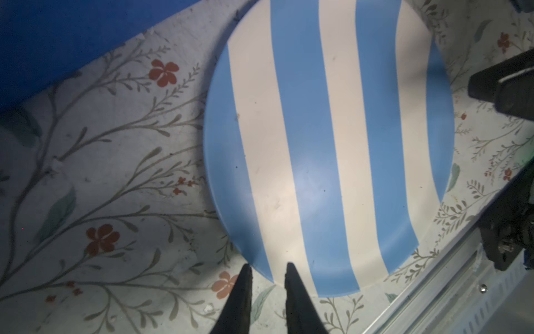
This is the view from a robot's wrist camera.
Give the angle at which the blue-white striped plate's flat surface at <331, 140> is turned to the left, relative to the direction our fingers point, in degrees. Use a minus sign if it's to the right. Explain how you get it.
Normal (right, down, forward): (0.30, 0.09, -0.95)
Fingers: (-0.01, -0.45, 0.89)
Result: -18
